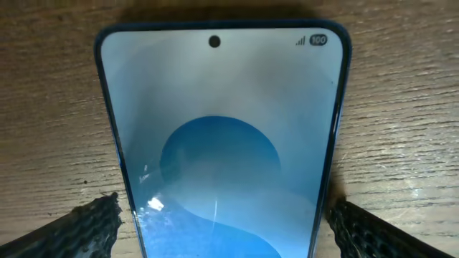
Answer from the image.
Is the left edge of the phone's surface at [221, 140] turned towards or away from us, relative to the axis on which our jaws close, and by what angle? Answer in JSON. {"direction": "away", "degrees": 5}
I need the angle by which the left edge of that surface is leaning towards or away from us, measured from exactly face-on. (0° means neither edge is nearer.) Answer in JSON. {"direction": "away", "degrees": 7}
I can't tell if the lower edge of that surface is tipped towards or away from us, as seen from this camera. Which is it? Away.
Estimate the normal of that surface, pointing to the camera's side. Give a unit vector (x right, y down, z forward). (-0.08, 0.38, -0.92)
